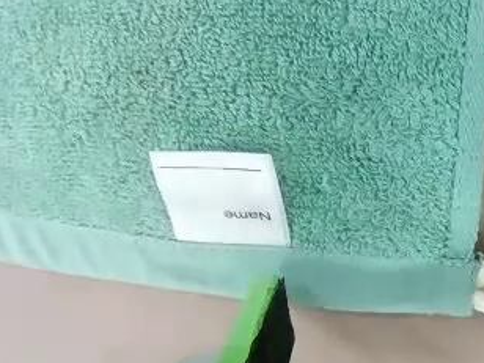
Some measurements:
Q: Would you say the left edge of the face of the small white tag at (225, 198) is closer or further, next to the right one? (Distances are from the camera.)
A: Further
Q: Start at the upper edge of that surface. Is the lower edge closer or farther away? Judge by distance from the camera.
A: Farther away
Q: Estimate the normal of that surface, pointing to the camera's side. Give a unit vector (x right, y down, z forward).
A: x=-0.27, y=0.34, z=-0.90
